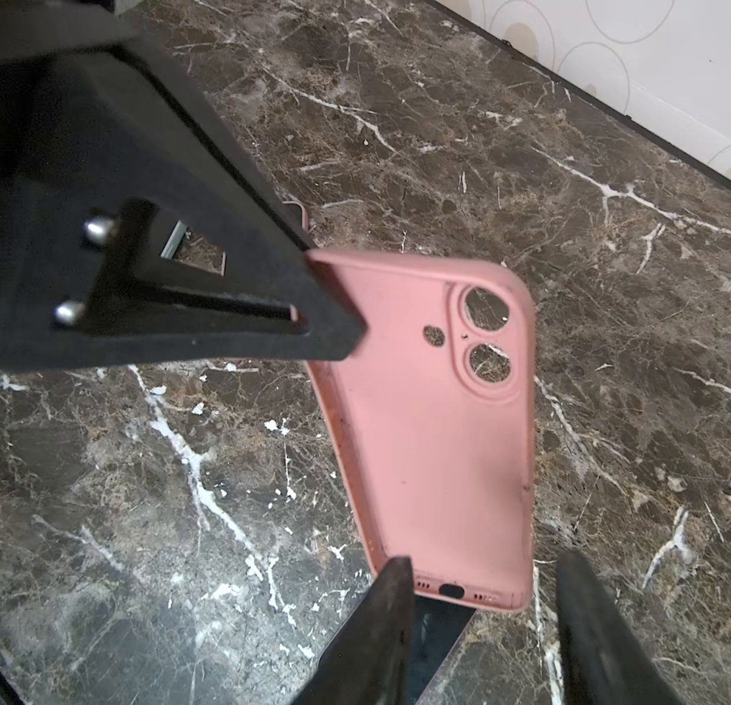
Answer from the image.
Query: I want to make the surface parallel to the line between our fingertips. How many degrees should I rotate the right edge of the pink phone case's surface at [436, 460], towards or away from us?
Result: turn it 14° away from us
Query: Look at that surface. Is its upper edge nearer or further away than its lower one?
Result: nearer
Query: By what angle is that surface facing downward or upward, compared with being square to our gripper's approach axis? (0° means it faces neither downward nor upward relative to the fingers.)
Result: 2° downward
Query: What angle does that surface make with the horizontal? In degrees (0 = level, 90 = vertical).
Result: 52°
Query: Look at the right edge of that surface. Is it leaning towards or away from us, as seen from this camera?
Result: towards us
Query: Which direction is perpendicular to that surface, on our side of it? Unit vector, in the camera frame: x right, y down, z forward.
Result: (-0.47, 0.48, -0.75)
